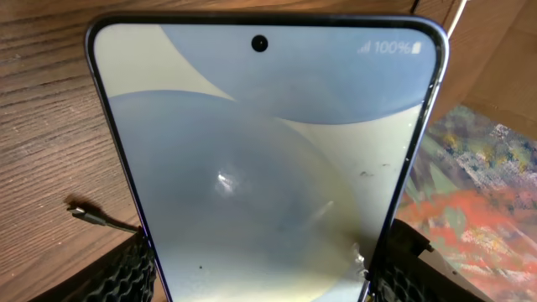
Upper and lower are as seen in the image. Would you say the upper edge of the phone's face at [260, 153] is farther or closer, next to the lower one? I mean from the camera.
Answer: closer
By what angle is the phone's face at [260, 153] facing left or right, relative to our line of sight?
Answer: left by 2°
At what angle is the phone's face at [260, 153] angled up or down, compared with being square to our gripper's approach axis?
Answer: down by 1°
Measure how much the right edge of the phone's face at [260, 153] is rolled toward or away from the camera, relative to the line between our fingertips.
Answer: 0°
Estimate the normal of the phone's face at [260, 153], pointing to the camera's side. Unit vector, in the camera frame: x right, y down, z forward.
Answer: x=0.00, y=0.46, z=-0.89
